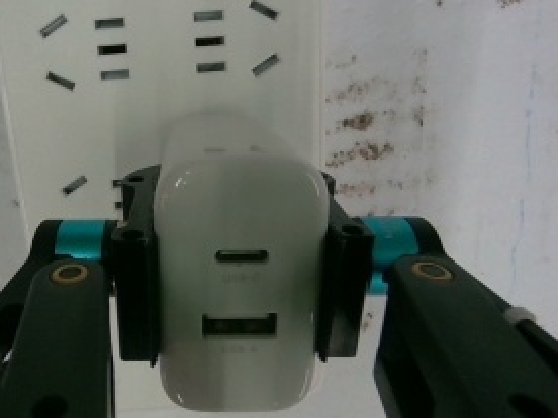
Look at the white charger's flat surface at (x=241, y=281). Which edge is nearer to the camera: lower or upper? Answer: Upper
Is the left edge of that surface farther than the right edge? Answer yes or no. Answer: No
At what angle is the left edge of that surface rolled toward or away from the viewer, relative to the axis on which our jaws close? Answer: 0°
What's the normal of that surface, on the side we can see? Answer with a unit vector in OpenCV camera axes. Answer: [0.22, 0.32, -0.92]
